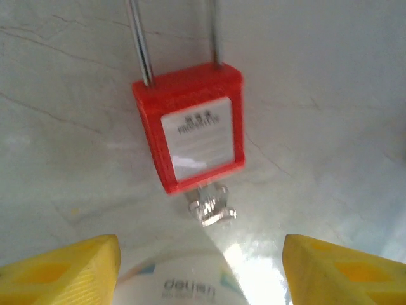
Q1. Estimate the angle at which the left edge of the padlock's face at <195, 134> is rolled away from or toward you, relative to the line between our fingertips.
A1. Toward by 21 degrees.

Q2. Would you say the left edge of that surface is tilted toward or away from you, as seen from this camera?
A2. Toward.

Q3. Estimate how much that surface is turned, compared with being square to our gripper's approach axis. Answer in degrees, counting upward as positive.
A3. -10

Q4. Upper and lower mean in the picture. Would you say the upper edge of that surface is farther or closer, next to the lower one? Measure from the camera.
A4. Closer.

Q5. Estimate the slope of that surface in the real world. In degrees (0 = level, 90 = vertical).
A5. 2 degrees.

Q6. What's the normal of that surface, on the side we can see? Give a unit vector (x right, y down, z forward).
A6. x=0.38, y=0.54, z=-0.75

